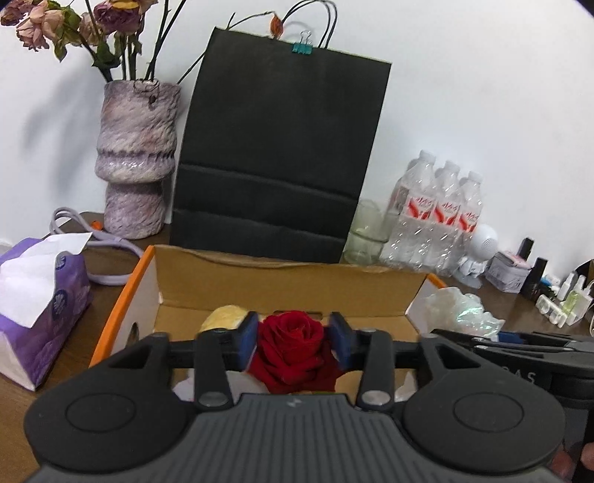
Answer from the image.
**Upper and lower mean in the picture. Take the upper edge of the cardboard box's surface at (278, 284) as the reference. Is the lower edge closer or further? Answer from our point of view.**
Further

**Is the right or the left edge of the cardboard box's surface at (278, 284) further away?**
Right

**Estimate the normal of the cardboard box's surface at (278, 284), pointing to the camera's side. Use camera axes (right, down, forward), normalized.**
x=0.20, y=0.43, z=-0.88

